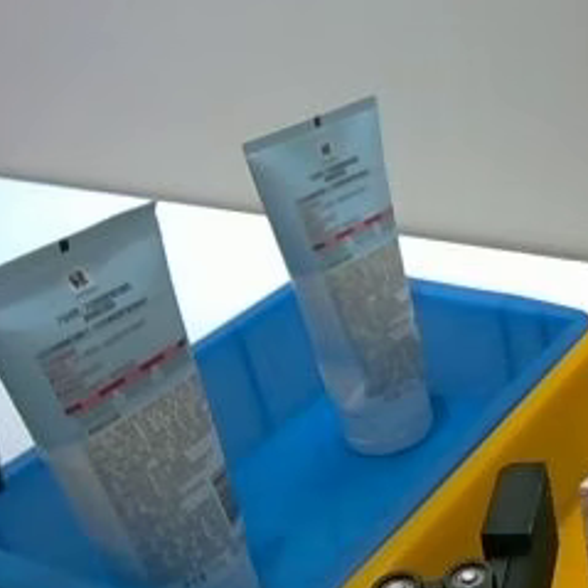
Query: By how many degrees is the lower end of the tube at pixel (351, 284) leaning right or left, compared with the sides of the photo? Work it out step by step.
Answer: Ends: lower (396, 450); upper (304, 108)
Result: Right by 15 degrees.
